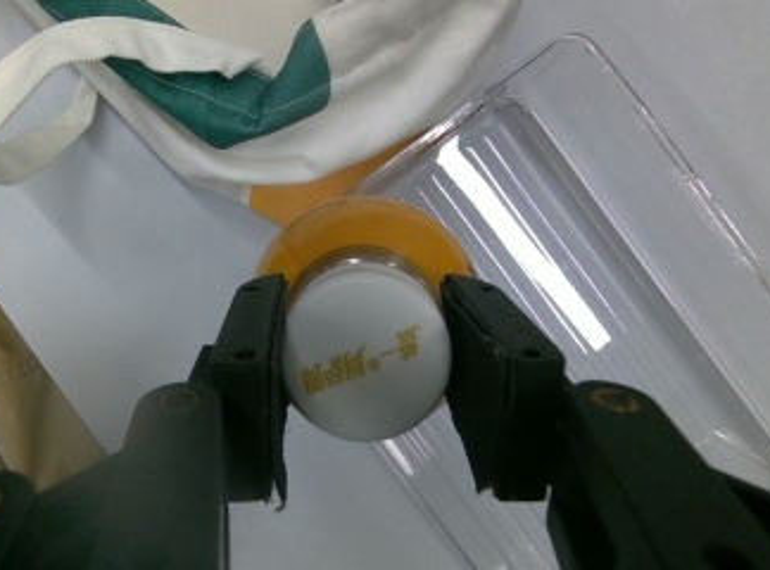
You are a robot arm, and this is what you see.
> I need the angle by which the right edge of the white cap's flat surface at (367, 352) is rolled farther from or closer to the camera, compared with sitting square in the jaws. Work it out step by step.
Normal (right, down, forward): x=0.12, y=0.12, z=-0.99
Line between the fingertips: x=0.99, y=0.01, z=0.14
Result: Closer to the camera by 1 degree.
